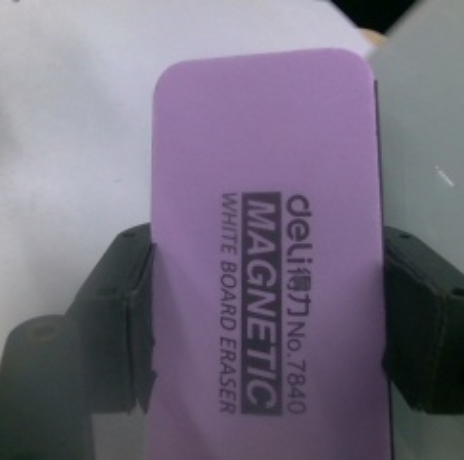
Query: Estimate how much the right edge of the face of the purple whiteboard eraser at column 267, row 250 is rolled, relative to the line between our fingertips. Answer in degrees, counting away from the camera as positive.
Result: -9
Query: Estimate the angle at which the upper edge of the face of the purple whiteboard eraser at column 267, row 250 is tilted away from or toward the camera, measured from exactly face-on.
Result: Away by 5°
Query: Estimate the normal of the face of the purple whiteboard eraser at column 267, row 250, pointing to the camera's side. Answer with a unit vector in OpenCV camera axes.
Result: (-0.13, -0.14, -0.98)
